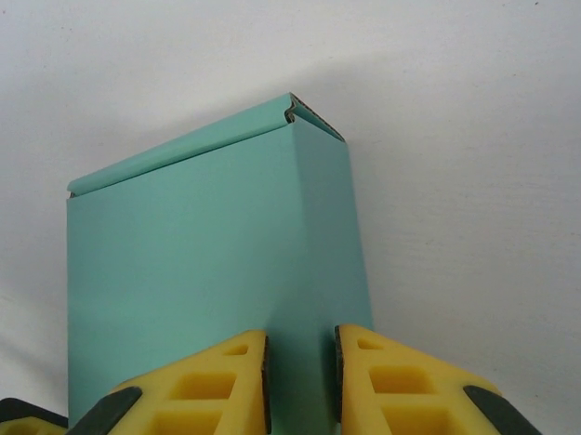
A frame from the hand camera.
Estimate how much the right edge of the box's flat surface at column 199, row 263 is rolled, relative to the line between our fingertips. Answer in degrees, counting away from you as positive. -32
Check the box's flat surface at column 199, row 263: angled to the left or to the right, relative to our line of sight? Left
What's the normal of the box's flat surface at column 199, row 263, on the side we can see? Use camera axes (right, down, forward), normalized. x=-0.56, y=-0.05, z=-0.83
